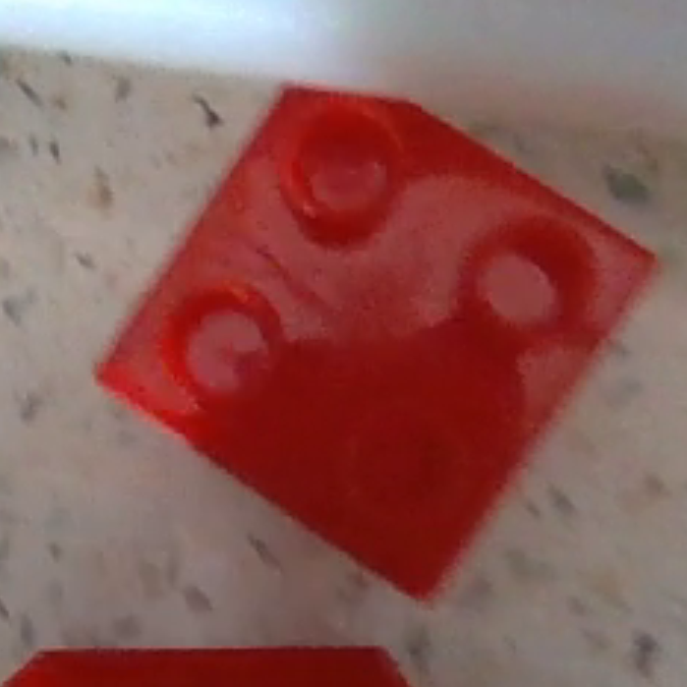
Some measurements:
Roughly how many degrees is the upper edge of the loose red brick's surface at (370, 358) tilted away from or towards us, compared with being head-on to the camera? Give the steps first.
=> Normal (right, down, forward): x=0.01, y=-0.07, z=-1.00
Result: 3 degrees away
